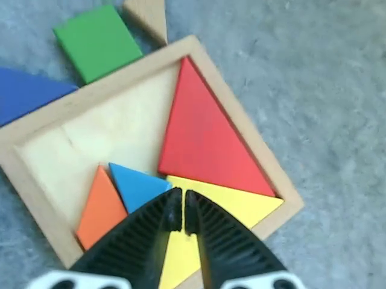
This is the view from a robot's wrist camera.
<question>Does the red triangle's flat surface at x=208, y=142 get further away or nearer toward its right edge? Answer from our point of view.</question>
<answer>Further away</answer>
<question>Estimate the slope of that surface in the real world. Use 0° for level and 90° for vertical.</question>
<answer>1 deg</answer>
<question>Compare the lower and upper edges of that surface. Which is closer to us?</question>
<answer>The lower edge</answer>
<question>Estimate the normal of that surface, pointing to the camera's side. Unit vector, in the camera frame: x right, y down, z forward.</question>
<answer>x=0.21, y=-0.16, z=-0.97</answer>
